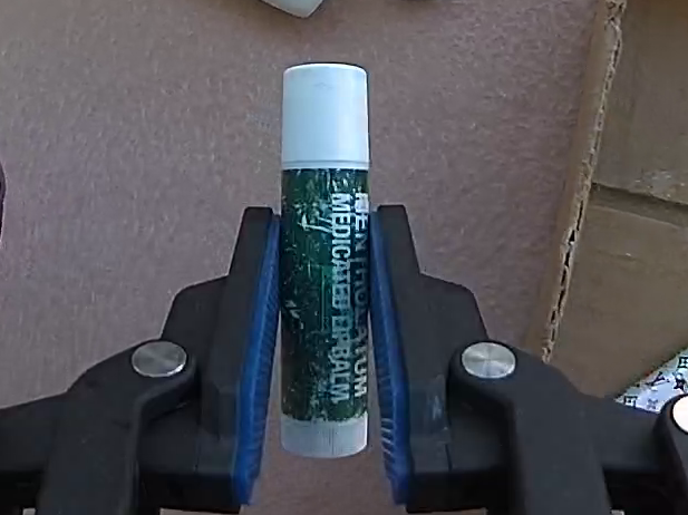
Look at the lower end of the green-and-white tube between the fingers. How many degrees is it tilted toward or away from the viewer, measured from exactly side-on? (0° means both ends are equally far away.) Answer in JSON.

{"direction": "away", "degrees": 4}

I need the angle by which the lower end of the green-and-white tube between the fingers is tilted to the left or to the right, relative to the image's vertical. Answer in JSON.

{"direction": "left", "degrees": 1}

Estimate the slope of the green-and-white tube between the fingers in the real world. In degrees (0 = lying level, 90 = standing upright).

10°.

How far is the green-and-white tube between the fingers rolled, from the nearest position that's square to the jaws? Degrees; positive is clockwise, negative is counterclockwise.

1

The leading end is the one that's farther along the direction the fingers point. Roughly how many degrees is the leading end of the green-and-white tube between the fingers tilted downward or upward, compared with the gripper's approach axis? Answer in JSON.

{"direction": "up", "degrees": 62}

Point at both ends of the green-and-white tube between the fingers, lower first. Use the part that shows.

(321, 457) and (329, 64)

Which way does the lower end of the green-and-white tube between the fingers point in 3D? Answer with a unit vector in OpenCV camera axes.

x=-0.02, y=1.00, z=0.06

